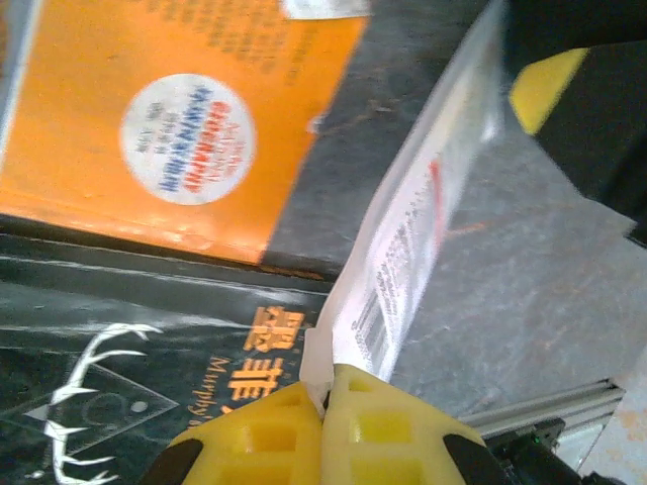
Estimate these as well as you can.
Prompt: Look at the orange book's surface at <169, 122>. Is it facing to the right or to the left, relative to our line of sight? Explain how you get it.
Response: Normal (right, down, forward): [0.50, 0.41, -0.76]
Result: Right.

